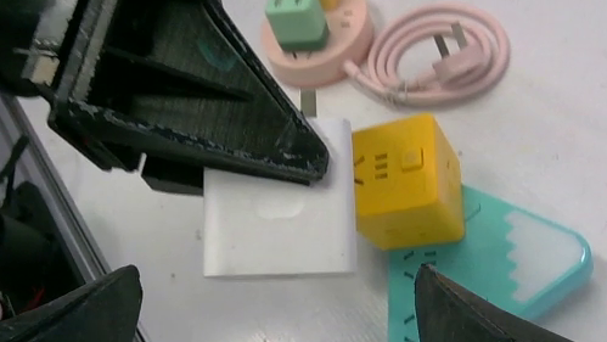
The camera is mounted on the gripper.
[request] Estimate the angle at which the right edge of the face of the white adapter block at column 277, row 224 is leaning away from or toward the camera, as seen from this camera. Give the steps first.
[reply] Normal (right, down, forward): (-0.02, -0.26, -0.97)
Result: toward by 4°
